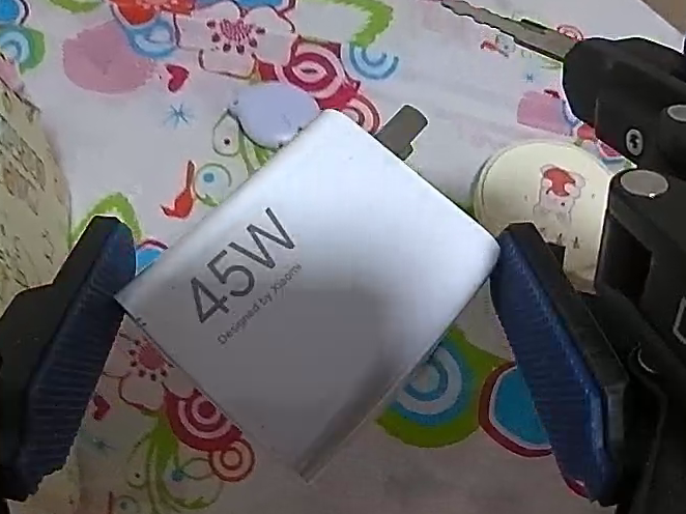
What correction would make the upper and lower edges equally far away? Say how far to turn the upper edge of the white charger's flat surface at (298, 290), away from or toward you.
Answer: turn it 14° toward me
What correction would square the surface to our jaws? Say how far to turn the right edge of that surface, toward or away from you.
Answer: turn it 6° toward me
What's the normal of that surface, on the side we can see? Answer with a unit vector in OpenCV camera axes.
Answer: (0.17, -0.29, -0.94)
